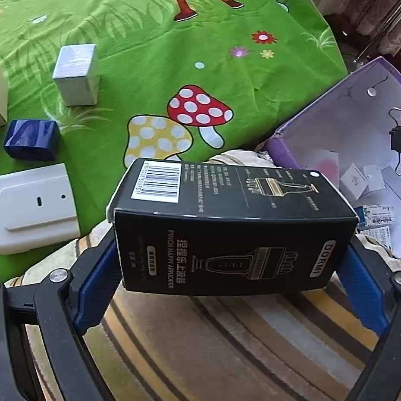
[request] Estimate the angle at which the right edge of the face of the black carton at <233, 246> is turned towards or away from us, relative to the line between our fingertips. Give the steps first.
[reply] Normal (right, down, forward): (0.01, 0.54, -0.84)
Line between the fingertips: (1.00, 0.01, -0.09)
Result: Away by 6°
